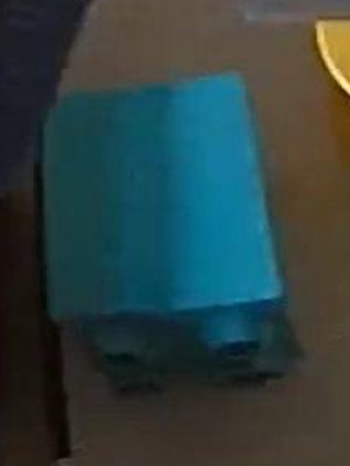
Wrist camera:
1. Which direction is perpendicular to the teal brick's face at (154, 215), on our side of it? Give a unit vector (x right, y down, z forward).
[-0.18, -0.38, -0.91]
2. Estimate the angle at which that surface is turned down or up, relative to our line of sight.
Up by 24°.
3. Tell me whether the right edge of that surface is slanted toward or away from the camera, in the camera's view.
Toward the camera.
